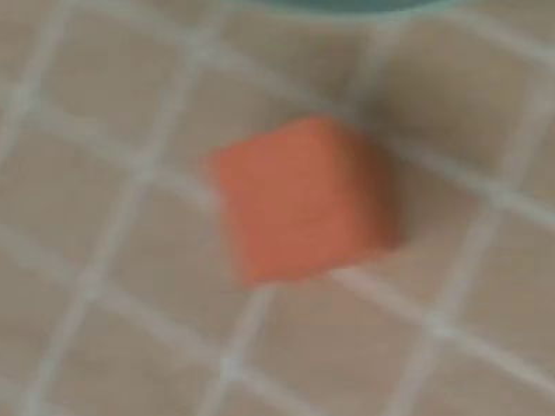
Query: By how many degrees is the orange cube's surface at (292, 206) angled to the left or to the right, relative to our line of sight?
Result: left by 20 deg
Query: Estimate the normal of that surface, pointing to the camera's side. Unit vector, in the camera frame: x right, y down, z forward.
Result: x=-0.35, y=-0.03, z=-0.94
